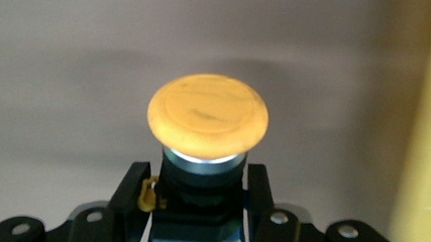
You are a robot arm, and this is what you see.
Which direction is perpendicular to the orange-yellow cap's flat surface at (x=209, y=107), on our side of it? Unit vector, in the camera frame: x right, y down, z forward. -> x=0.03, y=-0.70, z=-0.72
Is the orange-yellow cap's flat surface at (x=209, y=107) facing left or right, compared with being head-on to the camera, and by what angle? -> 2 degrees right.
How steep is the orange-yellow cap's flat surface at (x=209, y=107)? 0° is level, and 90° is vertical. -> 73 degrees.
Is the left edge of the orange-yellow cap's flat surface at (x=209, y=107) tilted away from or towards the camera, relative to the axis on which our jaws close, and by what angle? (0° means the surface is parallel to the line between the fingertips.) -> 3 degrees towards.
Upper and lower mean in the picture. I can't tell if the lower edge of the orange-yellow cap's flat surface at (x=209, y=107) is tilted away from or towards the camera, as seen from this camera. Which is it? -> Towards.
